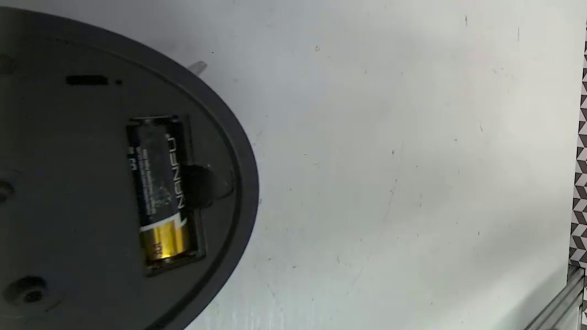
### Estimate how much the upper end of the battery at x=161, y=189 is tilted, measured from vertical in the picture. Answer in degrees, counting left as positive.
9

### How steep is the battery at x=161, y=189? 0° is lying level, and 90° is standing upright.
1 deg

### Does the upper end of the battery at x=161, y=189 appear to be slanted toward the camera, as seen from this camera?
yes

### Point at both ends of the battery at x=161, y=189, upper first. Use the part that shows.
x=149, y=117 and x=172, y=261

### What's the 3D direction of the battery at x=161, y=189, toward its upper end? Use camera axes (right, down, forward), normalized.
(-0.09, -0.96, -0.25)

